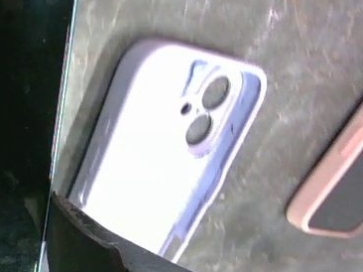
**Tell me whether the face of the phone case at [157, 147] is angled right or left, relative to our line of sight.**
right

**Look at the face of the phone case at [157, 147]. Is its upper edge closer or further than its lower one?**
closer

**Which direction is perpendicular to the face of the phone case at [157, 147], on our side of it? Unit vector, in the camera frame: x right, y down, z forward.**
(0.67, 0.44, -0.59)

